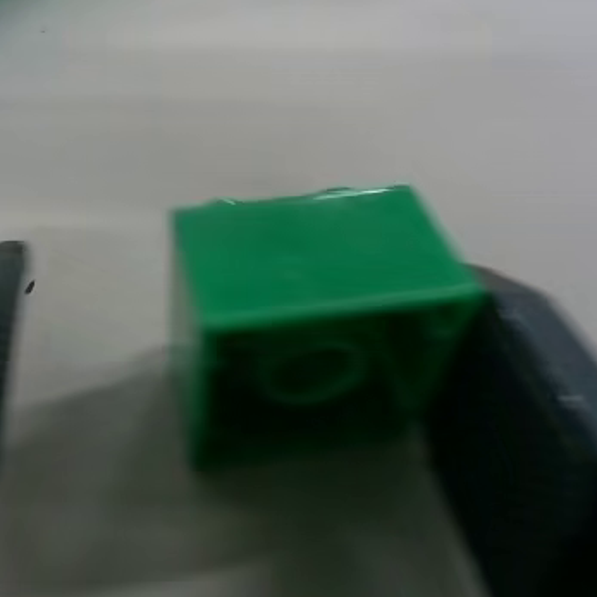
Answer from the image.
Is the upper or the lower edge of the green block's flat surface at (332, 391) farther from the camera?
lower
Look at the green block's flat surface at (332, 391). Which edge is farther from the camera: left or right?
right
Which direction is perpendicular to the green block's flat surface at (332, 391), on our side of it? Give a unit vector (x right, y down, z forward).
(0.22, 0.75, -0.62)
